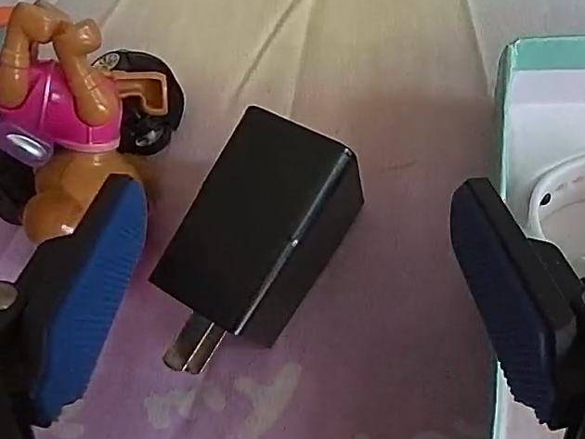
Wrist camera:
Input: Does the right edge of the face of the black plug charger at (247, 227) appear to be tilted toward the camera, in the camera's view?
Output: yes
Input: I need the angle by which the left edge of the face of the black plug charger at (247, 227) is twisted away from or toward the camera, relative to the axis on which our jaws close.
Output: away from the camera by 7°
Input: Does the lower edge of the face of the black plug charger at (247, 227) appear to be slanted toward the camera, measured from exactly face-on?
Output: yes
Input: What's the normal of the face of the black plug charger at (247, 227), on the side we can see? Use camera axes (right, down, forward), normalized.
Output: x=-0.12, y=-0.22, z=-0.97
